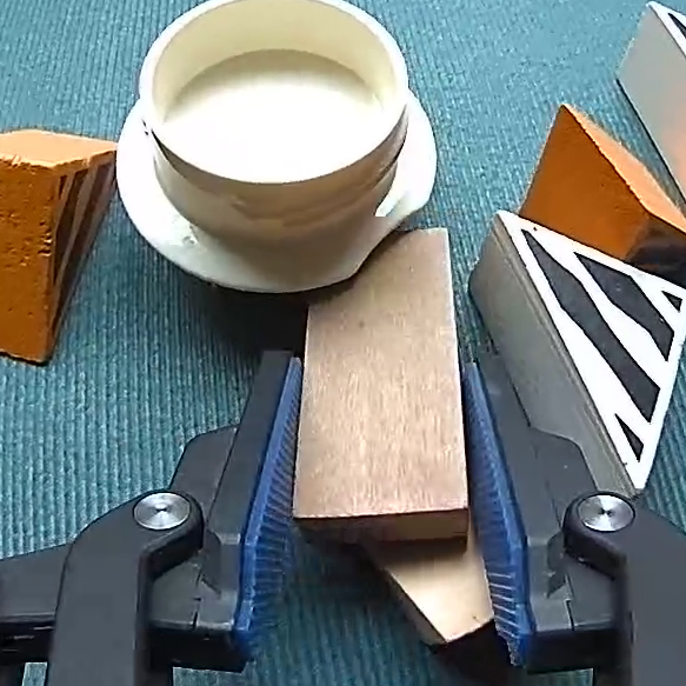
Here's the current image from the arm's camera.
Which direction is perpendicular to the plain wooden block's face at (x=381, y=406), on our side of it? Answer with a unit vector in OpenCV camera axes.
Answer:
x=-0.18, y=-0.60, z=-0.78
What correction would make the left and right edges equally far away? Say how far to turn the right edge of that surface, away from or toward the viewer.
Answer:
turn it away from the viewer by 9 degrees
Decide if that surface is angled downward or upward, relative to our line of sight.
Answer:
upward
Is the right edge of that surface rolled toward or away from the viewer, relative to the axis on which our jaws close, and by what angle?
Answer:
toward the viewer by 9 degrees
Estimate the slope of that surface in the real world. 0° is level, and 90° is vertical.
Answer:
19 degrees
